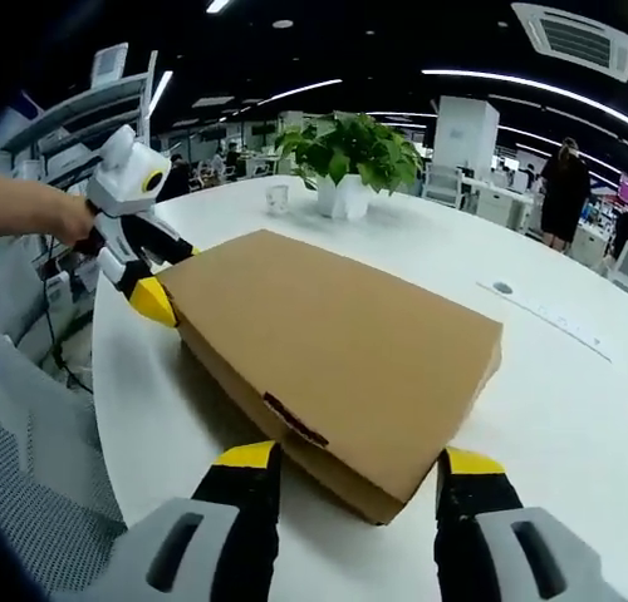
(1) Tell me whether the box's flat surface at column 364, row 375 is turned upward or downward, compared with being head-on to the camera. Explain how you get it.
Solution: Normal (right, down, forward): (-0.09, -0.85, -0.53)
Result: upward
